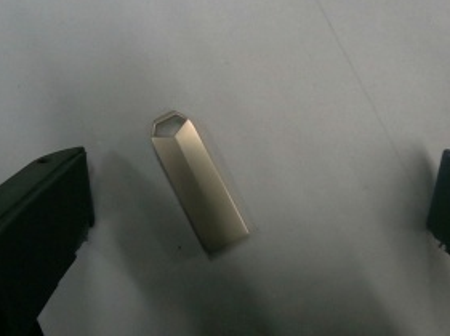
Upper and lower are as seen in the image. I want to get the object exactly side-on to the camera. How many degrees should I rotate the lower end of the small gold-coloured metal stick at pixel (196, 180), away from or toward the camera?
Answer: turn it 2° away from the camera
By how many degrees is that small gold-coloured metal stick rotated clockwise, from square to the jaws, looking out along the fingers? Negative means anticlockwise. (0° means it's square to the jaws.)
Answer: -30
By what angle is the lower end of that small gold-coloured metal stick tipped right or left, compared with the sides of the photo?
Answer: 28° right
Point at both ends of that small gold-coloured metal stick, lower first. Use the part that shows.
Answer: (230, 246) and (162, 116)
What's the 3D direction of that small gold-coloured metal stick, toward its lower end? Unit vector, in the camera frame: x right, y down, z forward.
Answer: x=0.47, y=0.88, z=-0.02
